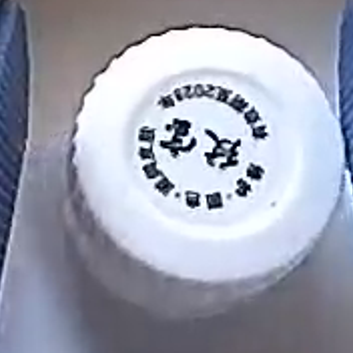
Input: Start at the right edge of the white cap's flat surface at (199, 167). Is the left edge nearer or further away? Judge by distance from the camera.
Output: Nearer.
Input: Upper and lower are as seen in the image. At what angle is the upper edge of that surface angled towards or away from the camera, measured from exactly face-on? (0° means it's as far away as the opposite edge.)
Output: Away by 15°.
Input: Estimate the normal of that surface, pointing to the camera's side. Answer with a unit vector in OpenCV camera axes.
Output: [0.13, -0.25, -0.96]
